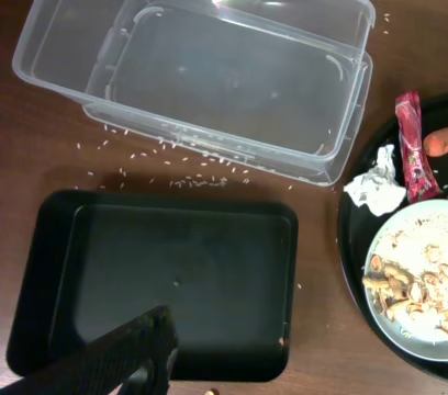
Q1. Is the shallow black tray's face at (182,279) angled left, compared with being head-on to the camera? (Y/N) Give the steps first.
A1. Normal (right, down, forward): [-0.23, -0.16, -0.96]
Result: Y

